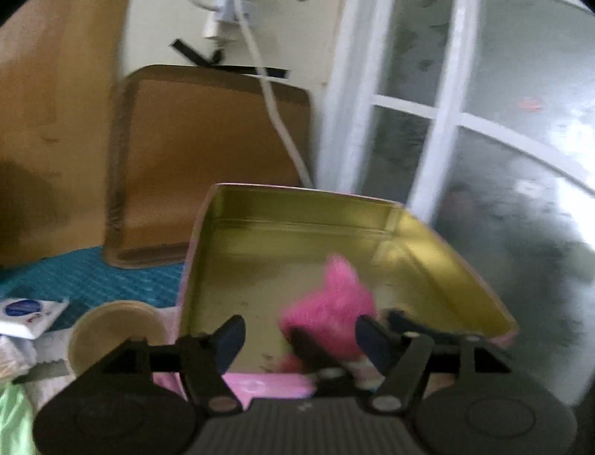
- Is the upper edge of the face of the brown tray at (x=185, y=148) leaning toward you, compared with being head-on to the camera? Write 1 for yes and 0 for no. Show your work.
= Normal (right, down, forward): [0.46, 0.41, -0.79]
Result: 1
